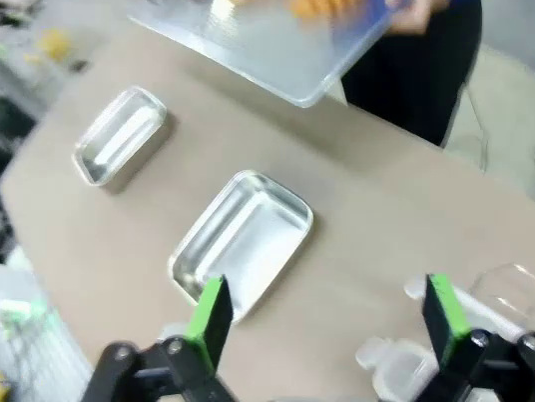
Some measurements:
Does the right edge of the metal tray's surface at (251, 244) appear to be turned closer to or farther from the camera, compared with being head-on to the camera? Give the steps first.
Normal (right, down, forward): (-0.33, -0.35, -0.88)
Result: Closer.
